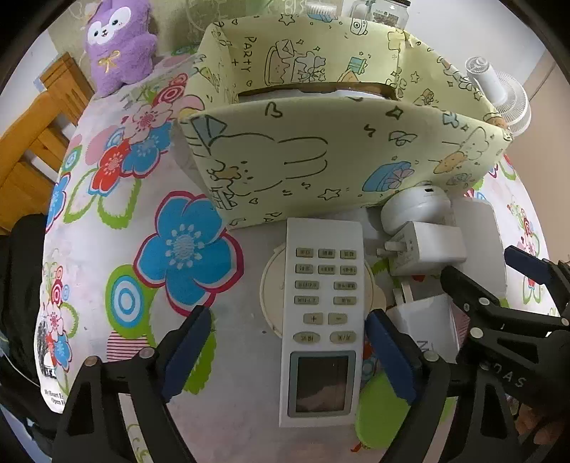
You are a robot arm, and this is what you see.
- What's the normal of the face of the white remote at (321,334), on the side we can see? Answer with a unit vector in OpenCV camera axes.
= [0.01, -0.34, -0.94]
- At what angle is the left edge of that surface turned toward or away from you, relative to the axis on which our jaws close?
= 0°
